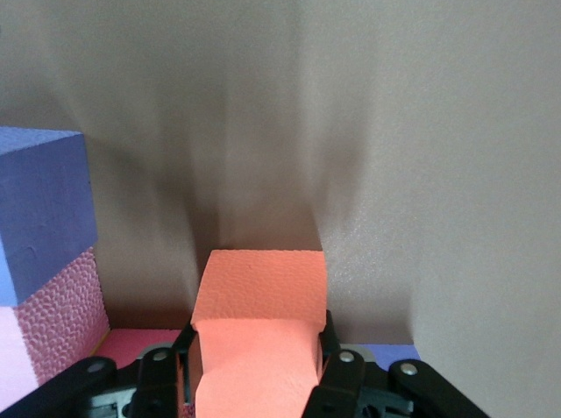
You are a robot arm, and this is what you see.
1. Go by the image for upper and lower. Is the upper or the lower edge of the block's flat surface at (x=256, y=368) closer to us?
the upper edge
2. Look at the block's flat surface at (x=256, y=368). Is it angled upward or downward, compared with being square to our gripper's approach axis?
downward
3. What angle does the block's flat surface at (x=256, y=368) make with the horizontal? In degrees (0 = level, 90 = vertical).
2°
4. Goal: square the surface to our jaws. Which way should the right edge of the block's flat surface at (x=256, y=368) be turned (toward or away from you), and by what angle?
turn it away from me by 1°
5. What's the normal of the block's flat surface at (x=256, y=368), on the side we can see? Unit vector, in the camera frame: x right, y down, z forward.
x=-0.01, y=0.33, z=-0.94
